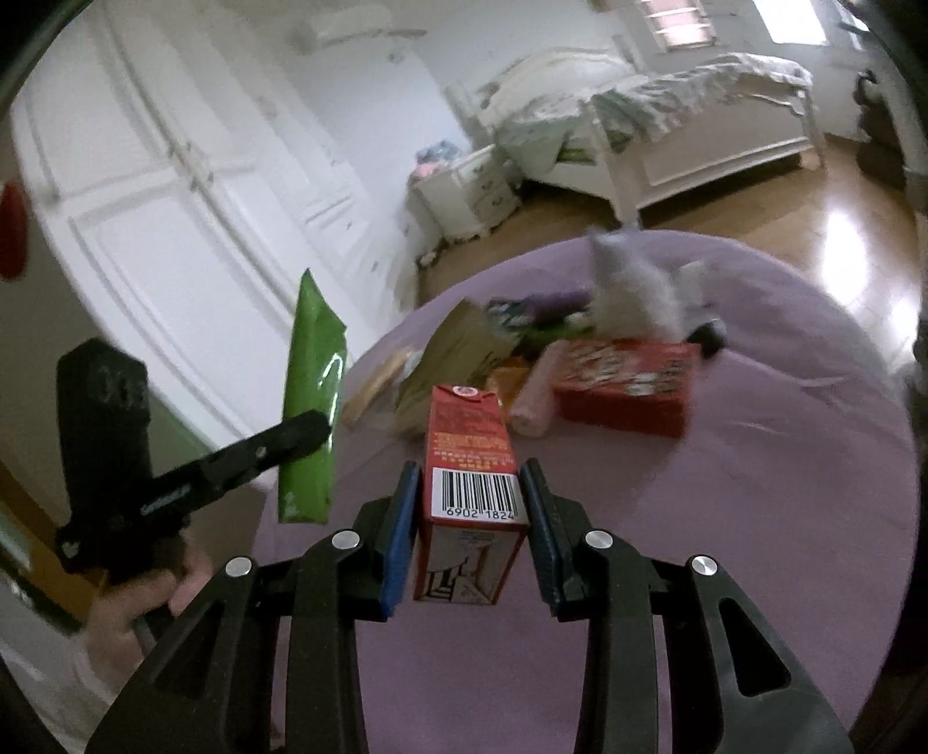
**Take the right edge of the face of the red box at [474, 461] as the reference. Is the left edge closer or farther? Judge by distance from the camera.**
closer

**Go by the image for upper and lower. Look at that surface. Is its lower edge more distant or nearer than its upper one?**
nearer

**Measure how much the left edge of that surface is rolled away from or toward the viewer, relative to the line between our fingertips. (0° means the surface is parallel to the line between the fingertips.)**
toward by 5 deg

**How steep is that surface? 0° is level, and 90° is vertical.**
37 deg

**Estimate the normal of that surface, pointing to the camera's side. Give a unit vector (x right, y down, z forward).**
[0.09, -0.93, -0.36]

